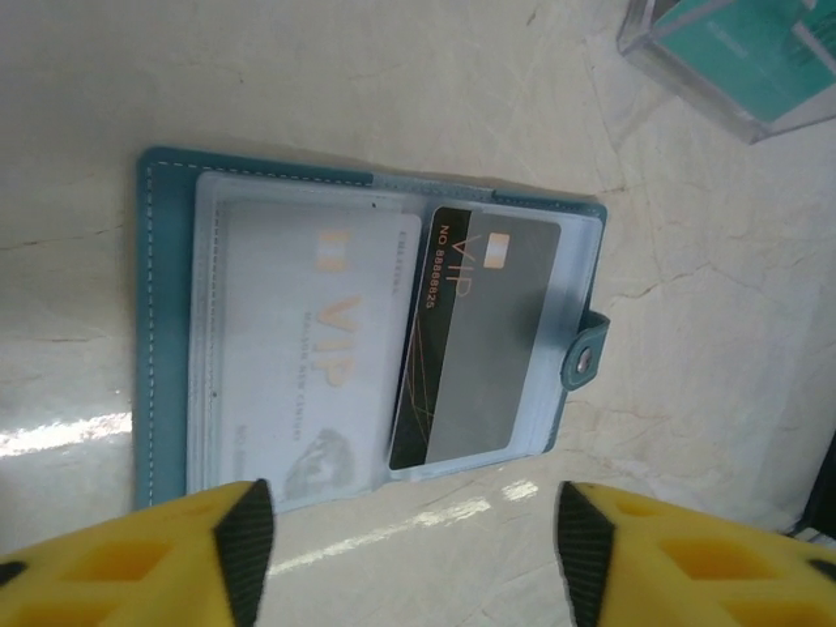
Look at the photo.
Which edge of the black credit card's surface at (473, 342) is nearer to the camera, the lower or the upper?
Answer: Upper
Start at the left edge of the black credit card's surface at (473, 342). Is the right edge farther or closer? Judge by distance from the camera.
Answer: Farther
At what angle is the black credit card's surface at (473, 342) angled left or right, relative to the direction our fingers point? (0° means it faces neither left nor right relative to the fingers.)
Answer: Right by 31 degrees
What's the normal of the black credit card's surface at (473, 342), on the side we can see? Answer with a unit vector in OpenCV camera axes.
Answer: x=0.52, y=0.31, z=-0.80
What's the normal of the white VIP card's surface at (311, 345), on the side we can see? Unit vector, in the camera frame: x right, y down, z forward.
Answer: x=0.54, y=0.30, z=-0.78
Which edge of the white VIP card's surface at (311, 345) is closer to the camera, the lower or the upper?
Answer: Upper
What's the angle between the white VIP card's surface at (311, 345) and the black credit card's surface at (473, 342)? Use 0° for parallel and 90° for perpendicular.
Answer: 1 degree
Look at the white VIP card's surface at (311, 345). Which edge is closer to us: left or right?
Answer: Left
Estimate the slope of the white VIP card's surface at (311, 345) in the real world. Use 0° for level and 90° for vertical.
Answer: 2 degrees
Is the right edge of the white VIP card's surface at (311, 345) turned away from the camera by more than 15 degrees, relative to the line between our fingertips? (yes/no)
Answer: Yes
